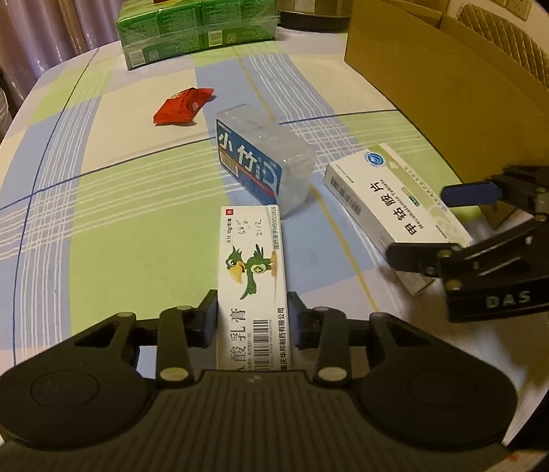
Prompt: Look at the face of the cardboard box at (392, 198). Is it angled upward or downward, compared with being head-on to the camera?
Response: upward

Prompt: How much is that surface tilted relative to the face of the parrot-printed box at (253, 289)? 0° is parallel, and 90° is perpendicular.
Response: 4 deg

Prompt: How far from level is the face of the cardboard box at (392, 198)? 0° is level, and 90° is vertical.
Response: 5 deg

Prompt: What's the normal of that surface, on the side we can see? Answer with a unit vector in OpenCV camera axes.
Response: x=-0.02, y=-0.47, z=-0.88

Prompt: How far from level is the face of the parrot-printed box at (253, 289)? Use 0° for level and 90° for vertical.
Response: 1 deg

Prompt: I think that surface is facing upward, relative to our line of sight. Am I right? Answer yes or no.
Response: yes

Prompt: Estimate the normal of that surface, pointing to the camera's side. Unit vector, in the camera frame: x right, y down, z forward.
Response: x=0.05, y=-0.47, z=-0.88

